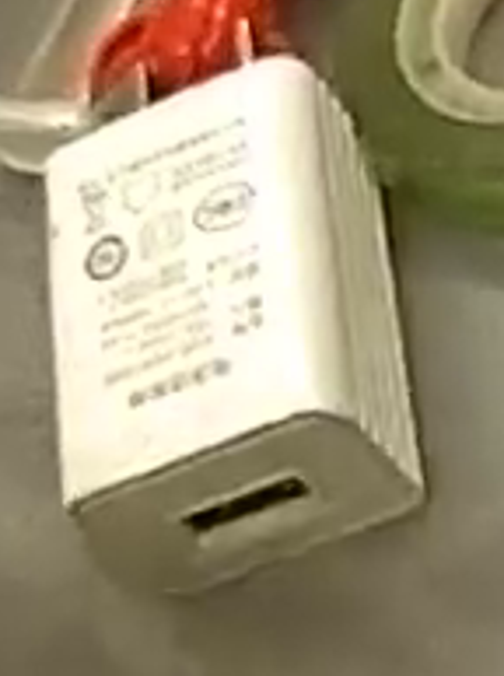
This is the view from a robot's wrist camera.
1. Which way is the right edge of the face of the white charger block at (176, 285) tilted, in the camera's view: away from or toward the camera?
Toward
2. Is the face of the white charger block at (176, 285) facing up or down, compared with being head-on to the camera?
Up
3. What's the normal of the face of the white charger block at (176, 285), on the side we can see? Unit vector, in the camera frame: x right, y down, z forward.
(-0.46, -0.50, -0.73)
